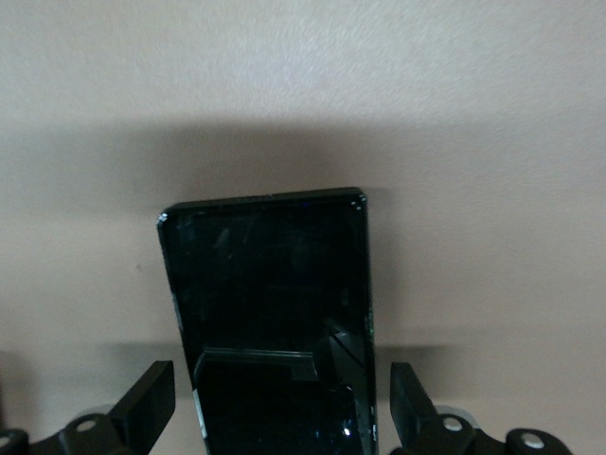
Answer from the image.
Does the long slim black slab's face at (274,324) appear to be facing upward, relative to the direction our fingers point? no
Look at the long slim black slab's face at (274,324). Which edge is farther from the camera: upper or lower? the lower edge
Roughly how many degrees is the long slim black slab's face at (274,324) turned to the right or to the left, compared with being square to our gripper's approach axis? 1 deg to the left
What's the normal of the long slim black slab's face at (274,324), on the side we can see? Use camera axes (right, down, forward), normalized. x=-0.02, y=0.26, z=-0.96
